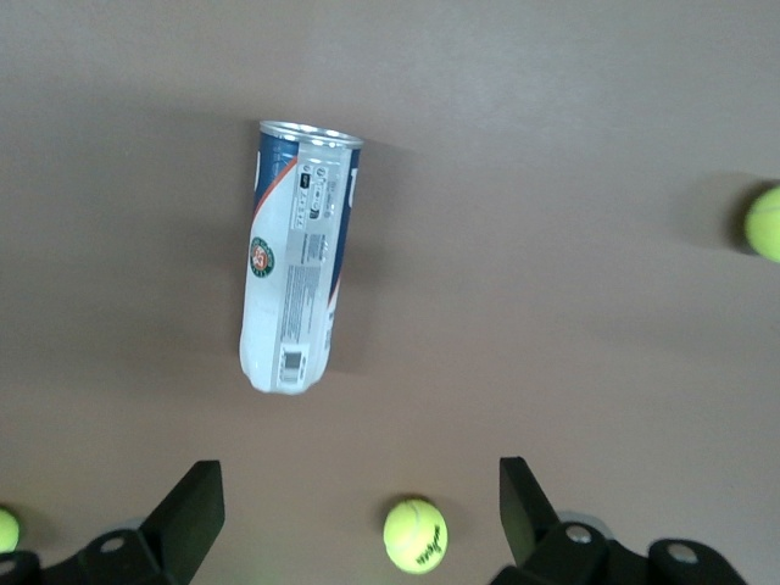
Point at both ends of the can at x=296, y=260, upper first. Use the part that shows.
x=311, y=125 and x=281, y=392
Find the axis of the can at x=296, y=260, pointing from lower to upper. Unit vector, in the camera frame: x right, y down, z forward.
[0.18, -0.91, -0.37]
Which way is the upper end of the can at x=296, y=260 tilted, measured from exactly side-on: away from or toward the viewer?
toward the viewer
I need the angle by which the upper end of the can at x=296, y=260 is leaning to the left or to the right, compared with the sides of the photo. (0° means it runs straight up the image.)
to the right by 6°
